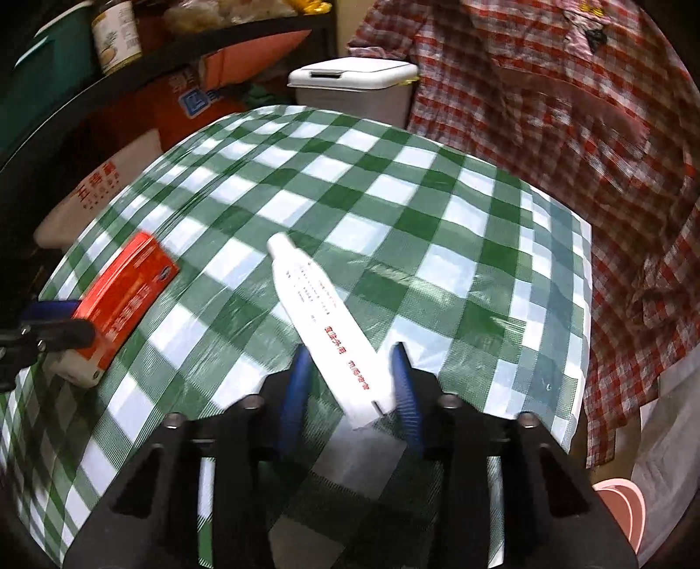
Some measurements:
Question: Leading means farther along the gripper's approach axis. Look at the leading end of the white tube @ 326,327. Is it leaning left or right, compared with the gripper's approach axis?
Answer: left

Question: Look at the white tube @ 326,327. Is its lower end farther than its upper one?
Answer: no

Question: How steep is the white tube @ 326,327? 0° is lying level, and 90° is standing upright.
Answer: 1 degree

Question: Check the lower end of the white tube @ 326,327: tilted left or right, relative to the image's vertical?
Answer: right

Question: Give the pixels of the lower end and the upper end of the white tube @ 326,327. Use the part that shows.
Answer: 380,417 and 275,234

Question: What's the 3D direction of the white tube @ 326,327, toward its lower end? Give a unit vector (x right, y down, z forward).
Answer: x=0.49, y=0.73, z=-0.47

